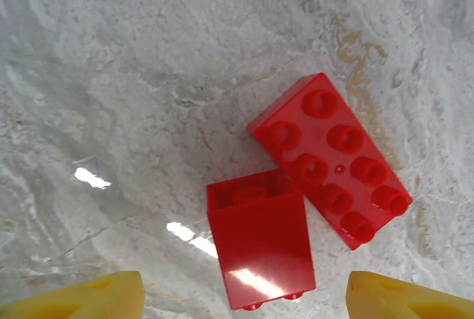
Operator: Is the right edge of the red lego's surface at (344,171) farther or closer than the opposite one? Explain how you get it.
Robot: Normal (right, down, forward): x=0.11, y=0.20, z=-0.97
Result: farther
